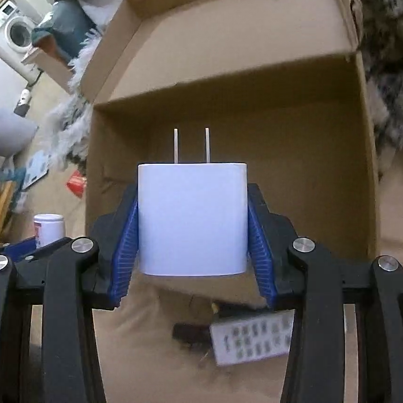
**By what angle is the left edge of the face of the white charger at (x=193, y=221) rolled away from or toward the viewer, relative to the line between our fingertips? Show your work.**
Normal (right, down, forward): x=-0.01, y=0.01, z=-1.00
Line between the fingertips: x=1.00, y=0.00, z=0.03
Result: 2° away from the viewer

